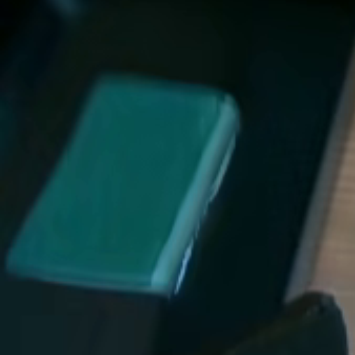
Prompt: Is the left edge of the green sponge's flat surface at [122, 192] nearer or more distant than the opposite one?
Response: more distant

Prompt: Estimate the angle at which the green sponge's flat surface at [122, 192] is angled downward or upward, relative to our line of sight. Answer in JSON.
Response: {"direction": "up", "degrees": 17}

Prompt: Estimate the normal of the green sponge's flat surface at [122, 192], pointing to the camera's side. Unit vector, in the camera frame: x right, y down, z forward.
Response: [-0.38, -0.29, -0.88]

